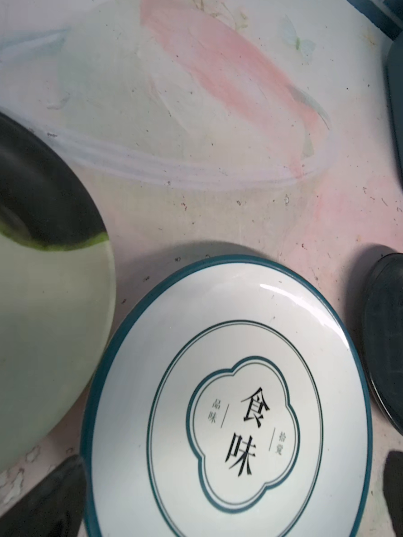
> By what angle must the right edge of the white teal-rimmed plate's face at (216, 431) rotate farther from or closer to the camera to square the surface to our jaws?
turn it closer to the camera by 30°
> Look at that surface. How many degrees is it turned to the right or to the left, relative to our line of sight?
right by 28°
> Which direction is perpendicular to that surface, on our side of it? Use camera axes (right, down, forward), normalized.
[0.42, -0.27, -0.87]
